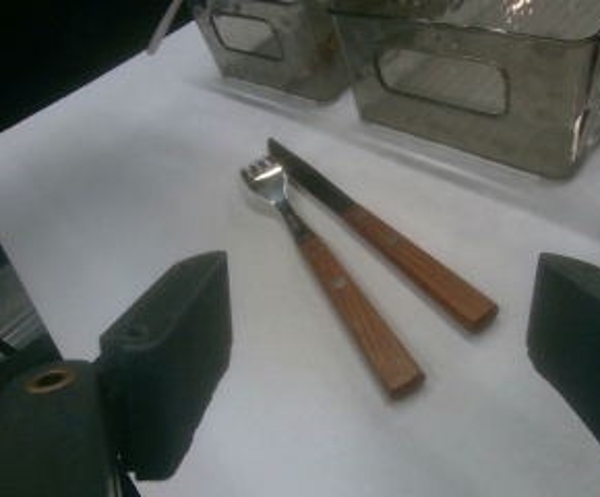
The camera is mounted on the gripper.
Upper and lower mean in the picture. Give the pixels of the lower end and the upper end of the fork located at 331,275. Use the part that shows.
412,390 and 252,162
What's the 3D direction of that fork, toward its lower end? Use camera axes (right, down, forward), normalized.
[0.40, 0.59, -0.70]
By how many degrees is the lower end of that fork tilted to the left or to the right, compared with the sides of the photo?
35 degrees right.
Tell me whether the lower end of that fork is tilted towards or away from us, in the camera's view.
Towards.
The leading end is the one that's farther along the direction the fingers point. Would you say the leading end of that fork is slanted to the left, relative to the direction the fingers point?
Yes.
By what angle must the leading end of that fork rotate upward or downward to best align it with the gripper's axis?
Turn it 23 degrees down.
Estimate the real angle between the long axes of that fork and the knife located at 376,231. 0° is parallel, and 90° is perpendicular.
7 degrees.
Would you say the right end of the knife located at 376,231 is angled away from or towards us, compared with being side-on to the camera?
Towards.
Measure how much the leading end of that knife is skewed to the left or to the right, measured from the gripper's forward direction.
35 degrees left.
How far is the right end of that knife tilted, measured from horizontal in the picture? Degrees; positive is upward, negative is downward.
-39
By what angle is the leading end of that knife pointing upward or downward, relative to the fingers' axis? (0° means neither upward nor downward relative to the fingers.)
20 degrees up.
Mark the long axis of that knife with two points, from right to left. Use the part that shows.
489,322 and 266,144
